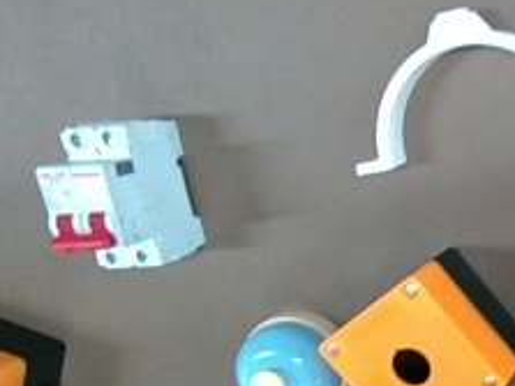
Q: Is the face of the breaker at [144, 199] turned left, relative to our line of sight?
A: No
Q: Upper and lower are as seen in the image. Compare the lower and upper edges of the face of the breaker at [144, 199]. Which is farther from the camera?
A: Upper
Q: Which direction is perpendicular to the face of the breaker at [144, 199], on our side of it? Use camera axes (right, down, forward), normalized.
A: [0.83, -0.11, -0.55]
